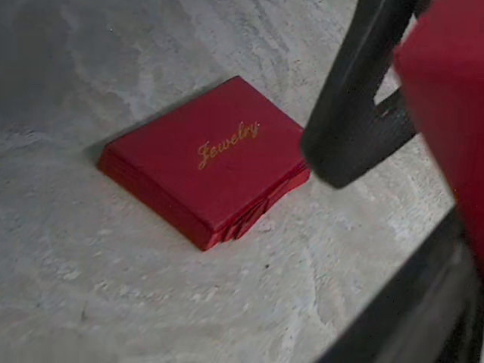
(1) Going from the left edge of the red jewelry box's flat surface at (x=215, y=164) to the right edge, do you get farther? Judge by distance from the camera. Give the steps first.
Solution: Normal (right, down, forward): [0.17, -0.54, -0.82]
Result: Yes.
